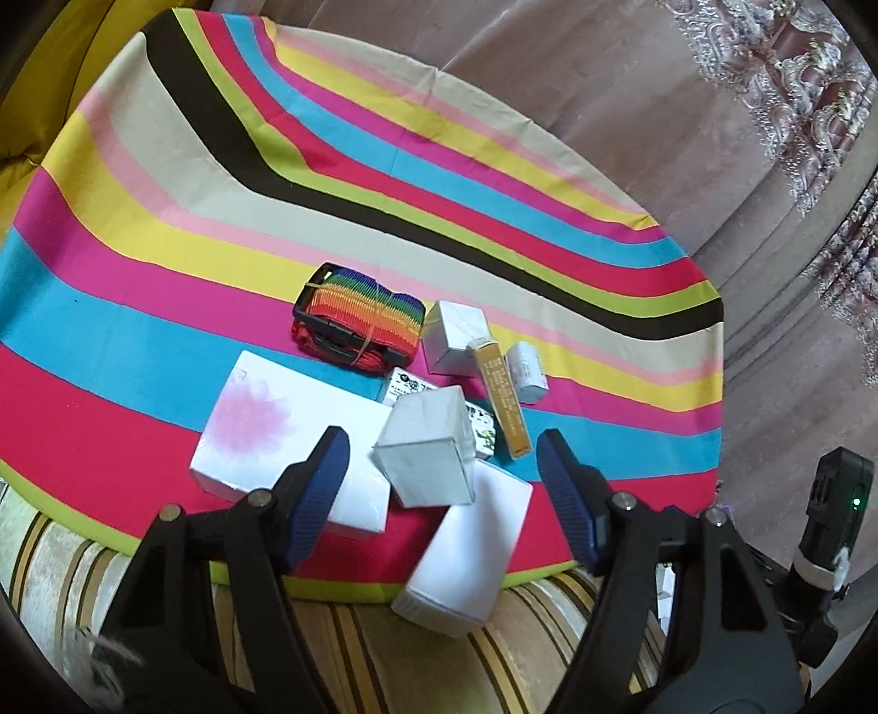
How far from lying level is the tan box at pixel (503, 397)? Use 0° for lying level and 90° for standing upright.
28°
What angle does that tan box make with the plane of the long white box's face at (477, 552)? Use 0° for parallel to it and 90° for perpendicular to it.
36°
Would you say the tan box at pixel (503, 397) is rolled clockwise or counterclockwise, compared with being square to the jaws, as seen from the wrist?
Counterclockwise
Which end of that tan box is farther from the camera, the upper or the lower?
Lower
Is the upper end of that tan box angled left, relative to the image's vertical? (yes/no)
Yes
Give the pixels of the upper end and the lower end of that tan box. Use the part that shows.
(481, 338) and (523, 456)
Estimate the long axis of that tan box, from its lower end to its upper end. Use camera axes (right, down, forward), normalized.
x=-0.36, y=-0.91, z=-0.19
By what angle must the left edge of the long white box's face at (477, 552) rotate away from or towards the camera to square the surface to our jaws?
Turn it away from the camera by 24°
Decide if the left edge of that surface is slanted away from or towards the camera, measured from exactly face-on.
Towards
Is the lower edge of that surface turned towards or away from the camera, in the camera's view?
Towards
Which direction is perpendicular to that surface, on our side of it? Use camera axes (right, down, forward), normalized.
x=0.41, y=-0.69, z=-0.60
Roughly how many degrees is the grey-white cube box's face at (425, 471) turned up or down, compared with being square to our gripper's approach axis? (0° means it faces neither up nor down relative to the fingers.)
Down by 8°
